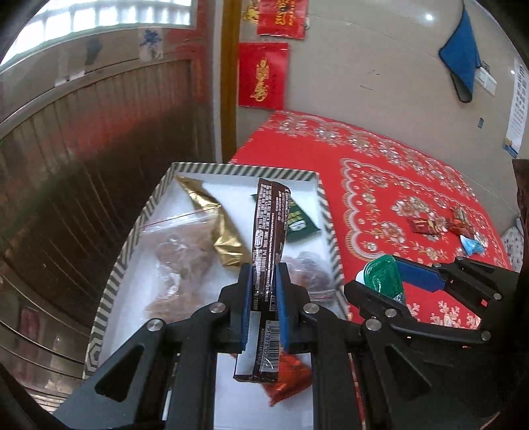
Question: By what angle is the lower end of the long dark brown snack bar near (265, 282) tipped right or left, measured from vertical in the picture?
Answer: 3° left

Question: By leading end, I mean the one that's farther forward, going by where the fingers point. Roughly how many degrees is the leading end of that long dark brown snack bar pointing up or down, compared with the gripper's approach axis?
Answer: 44° up

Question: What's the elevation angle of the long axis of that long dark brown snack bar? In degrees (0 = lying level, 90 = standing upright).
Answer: 13°

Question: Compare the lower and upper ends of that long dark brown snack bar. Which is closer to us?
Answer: Lower

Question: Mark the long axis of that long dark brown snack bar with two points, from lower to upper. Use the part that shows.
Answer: (259, 382) and (270, 179)

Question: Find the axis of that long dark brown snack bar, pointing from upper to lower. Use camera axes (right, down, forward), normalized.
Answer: [-0.05, 0.85, -0.53]

